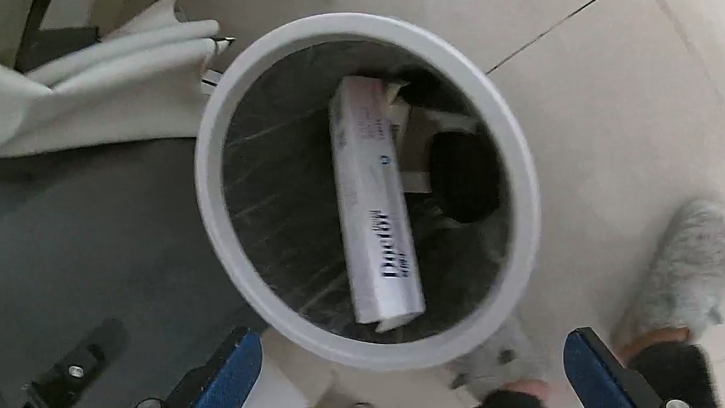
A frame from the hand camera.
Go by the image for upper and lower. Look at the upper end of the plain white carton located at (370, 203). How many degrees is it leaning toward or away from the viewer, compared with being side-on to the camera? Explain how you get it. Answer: Ends: upper (351, 76); lower (393, 329)
Axis, lower to upper (right, down, forward): [-0.15, -0.93, 0.34]
Result: away from the viewer by 23 degrees
